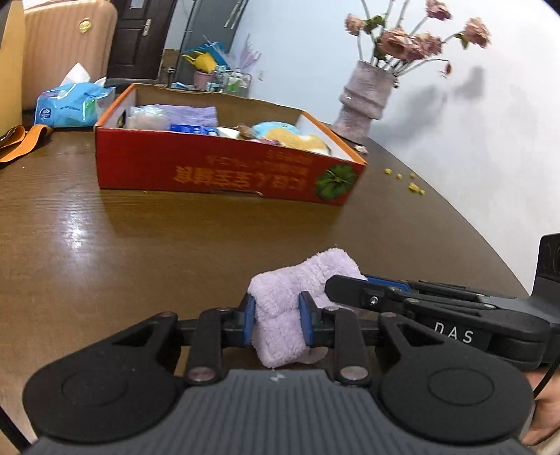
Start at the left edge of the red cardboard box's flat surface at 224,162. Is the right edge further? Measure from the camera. Yes.
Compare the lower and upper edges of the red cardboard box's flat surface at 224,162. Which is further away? Lower.
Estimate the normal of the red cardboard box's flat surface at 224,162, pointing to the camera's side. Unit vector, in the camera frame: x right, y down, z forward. x=0.31, y=0.68, z=-0.66
